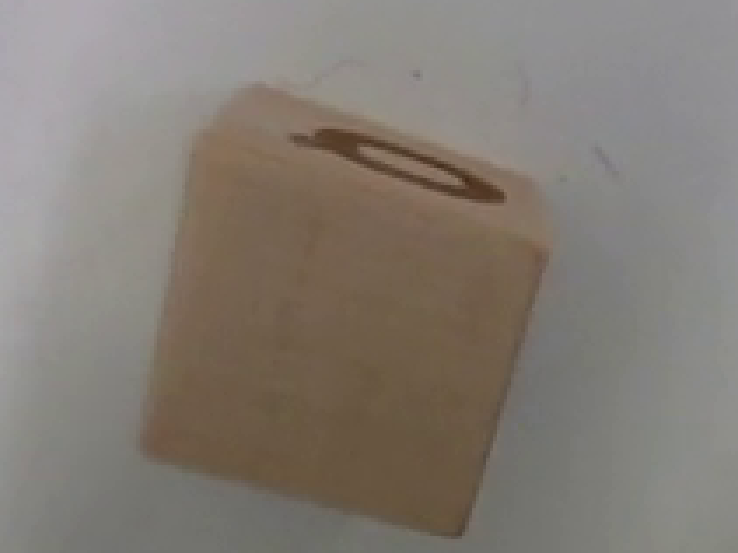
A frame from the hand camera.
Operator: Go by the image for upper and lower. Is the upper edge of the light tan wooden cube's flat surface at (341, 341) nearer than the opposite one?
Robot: Yes.
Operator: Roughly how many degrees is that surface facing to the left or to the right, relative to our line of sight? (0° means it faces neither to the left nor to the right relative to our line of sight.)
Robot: Left by 6°.
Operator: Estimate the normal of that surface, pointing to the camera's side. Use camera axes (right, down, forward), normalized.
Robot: x=-0.08, y=0.22, z=-0.97
